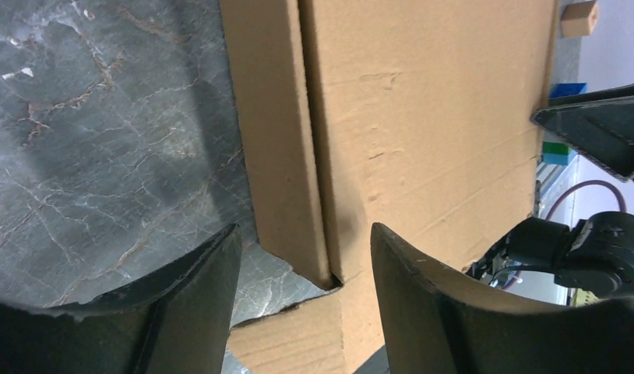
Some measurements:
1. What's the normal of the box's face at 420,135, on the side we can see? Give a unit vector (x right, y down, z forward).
(0.66, 0.17, -0.73)
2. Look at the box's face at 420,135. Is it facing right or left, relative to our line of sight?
Right.
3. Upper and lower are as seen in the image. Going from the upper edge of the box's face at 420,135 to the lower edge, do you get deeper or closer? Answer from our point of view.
Deeper.
